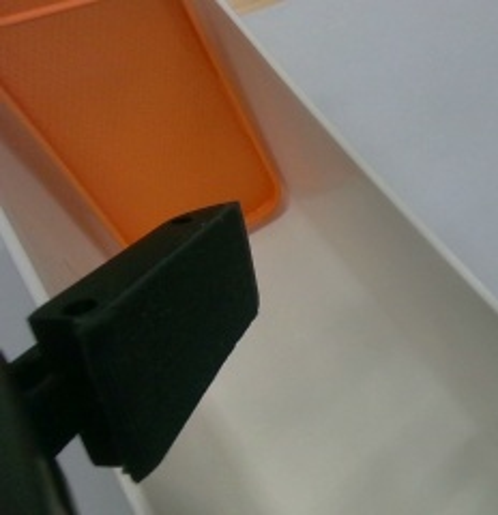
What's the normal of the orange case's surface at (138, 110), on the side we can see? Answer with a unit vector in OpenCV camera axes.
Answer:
(0.24, 0.38, -0.90)
